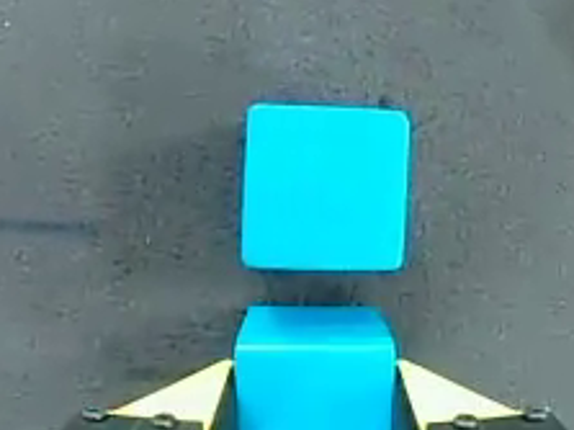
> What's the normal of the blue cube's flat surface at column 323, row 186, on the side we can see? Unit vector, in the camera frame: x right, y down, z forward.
[0.00, 0.06, -1.00]
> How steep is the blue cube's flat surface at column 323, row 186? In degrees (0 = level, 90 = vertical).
1 deg.
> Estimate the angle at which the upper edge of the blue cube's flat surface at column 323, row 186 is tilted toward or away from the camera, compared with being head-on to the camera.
Toward by 1 deg.
